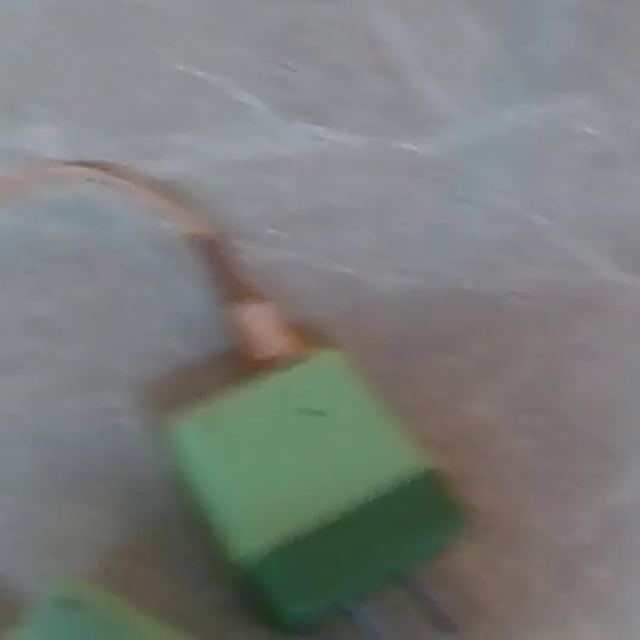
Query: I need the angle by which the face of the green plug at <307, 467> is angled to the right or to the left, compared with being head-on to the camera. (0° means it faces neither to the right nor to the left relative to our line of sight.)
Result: 2 degrees to the right
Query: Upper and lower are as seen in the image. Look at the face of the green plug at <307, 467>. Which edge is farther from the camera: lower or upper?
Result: the upper edge
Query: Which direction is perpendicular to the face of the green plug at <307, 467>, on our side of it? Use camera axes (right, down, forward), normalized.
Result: [0.05, -0.48, -0.88]
